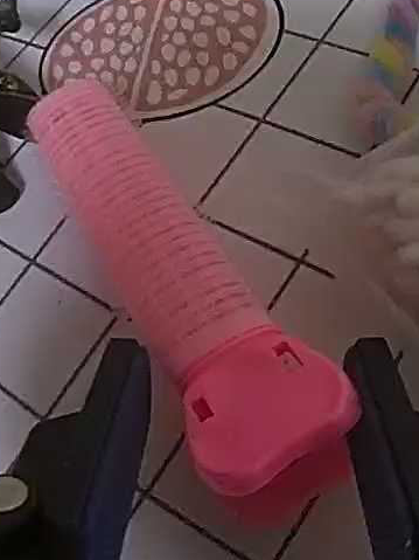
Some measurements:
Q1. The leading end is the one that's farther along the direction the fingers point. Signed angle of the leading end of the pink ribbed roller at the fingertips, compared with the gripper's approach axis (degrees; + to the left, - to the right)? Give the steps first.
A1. Ends: upper (x=52, y=91); lower (x=320, y=494)
Axis, lower to upper (right, down, forward): (-0.47, -0.66, 0.59)
Fingers: (0.03, -0.40, 0.92)
Result: 32

